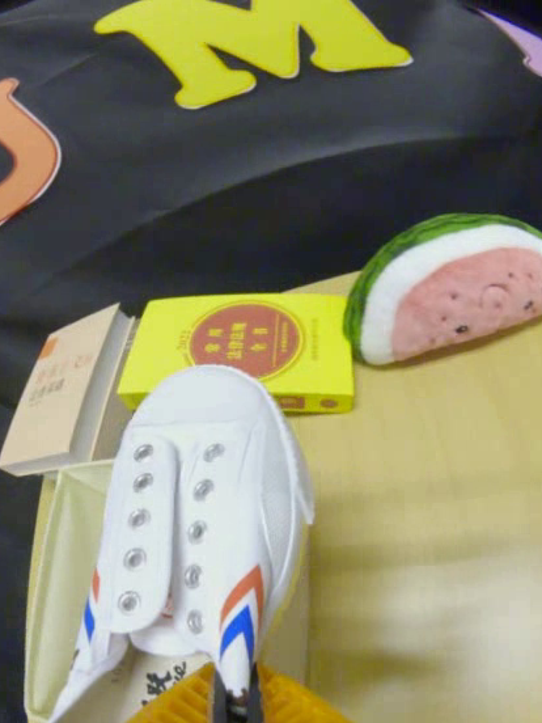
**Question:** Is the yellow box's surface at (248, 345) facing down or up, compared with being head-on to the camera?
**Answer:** up

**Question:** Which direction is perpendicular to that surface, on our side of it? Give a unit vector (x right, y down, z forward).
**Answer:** (-0.04, -0.62, -0.79)

